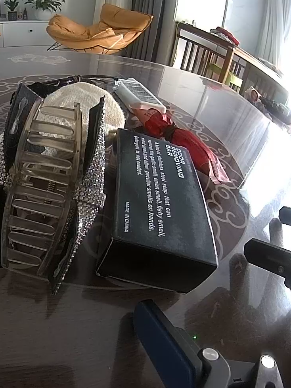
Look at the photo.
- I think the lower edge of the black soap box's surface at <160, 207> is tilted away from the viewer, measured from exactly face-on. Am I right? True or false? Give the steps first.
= Normal (right, down, forward): x=0.36, y=-0.68, z=-0.64
Result: false
